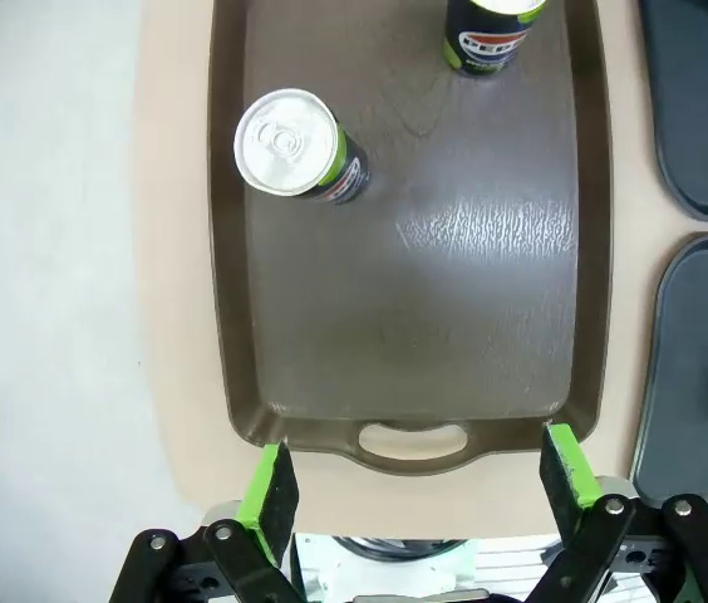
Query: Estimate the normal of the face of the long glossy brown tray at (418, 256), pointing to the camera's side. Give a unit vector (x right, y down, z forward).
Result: (-0.15, 0.19, -0.97)
